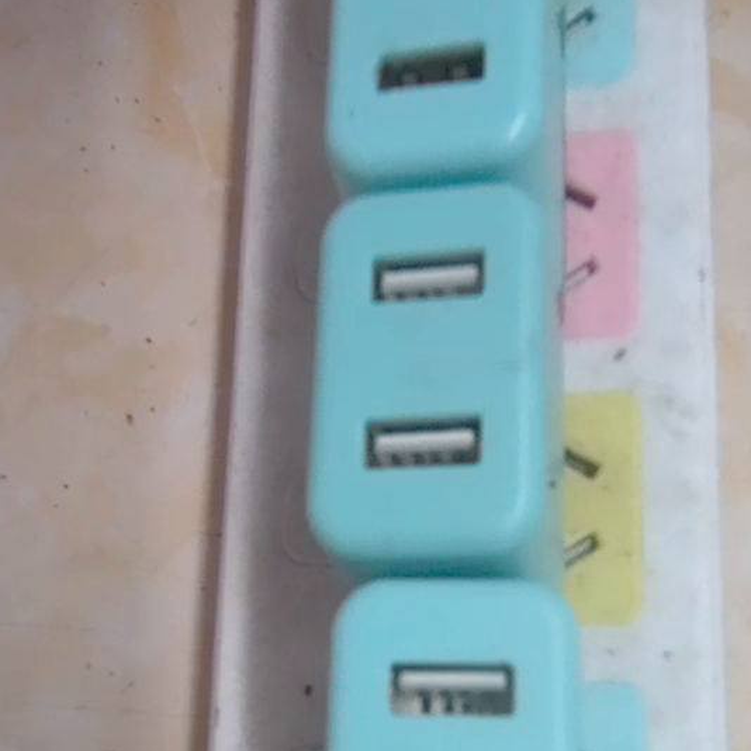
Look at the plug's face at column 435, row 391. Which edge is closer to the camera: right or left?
right
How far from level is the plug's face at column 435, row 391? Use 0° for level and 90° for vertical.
1 deg
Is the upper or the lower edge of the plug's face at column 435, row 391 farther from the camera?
upper
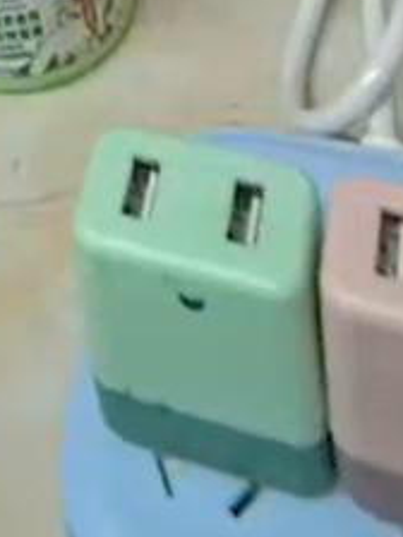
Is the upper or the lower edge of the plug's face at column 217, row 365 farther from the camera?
lower
